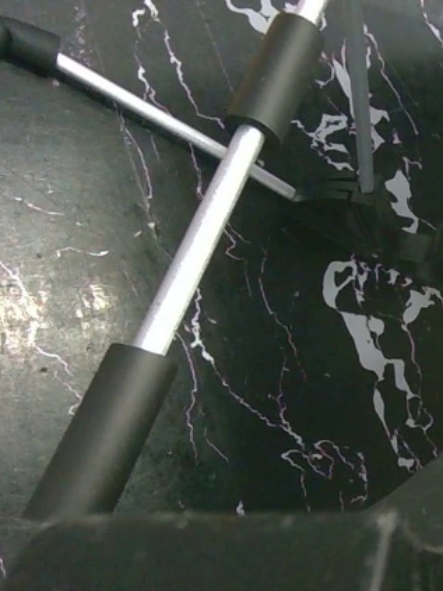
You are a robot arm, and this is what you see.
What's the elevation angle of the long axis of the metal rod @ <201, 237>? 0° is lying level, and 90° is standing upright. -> 1 degree
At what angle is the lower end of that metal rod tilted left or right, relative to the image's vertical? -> 26 degrees left
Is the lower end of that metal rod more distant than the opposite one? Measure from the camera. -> Nope
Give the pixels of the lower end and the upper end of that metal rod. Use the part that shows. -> <148, 350> and <254, 127>
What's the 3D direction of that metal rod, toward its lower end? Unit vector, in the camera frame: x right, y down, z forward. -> x=-0.36, y=0.88, z=-0.32
